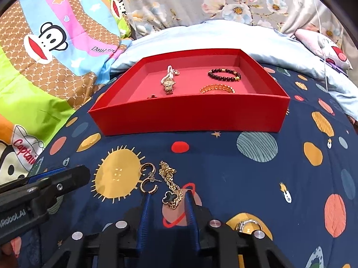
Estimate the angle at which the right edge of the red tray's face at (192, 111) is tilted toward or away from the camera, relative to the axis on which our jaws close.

9 degrees toward

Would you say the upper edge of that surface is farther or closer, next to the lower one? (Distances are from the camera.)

Closer

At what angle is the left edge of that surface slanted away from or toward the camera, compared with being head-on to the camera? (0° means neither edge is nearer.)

4 degrees away

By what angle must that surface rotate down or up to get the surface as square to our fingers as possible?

Turn it 42 degrees up

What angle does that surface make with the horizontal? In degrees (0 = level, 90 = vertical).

89 degrees

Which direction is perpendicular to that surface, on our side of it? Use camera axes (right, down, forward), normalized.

(-0.12, 0.72, -0.69)

